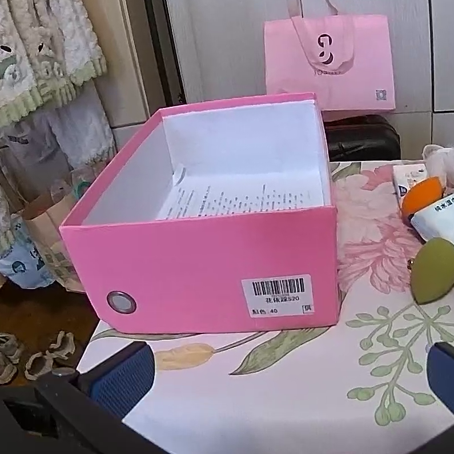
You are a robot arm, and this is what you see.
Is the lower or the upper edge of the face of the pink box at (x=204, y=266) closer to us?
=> the upper edge
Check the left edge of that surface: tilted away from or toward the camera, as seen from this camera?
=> away from the camera
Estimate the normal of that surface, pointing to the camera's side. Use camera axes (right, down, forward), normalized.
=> [-0.14, 0.55, -0.82]
